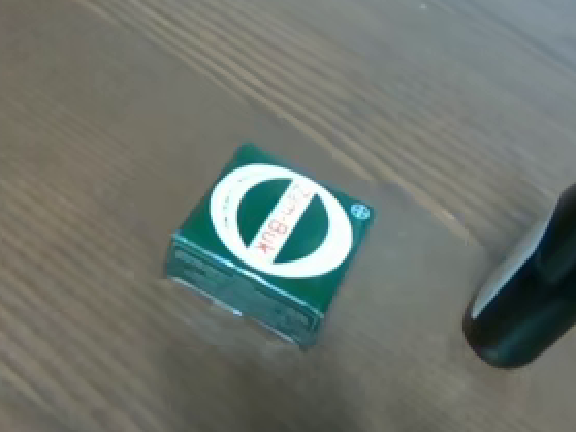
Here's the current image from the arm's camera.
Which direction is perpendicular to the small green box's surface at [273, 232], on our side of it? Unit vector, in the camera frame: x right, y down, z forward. x=0.27, y=-0.64, z=-0.71
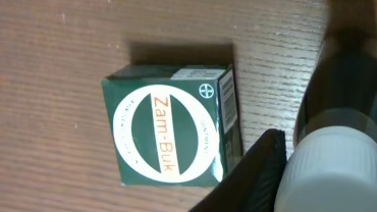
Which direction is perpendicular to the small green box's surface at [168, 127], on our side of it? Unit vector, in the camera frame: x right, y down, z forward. x=-0.41, y=0.40, z=-0.82
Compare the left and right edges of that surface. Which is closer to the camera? right
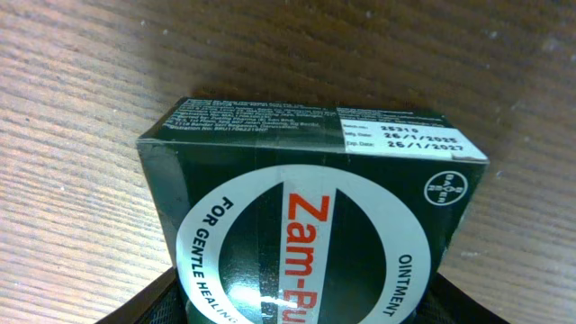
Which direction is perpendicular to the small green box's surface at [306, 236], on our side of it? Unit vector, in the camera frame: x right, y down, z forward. x=-0.05, y=0.44, z=-0.90
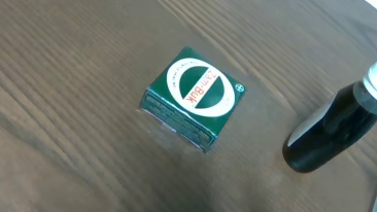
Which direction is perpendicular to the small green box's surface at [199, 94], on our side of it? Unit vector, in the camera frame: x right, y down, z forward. x=0.34, y=-0.56, z=-0.75
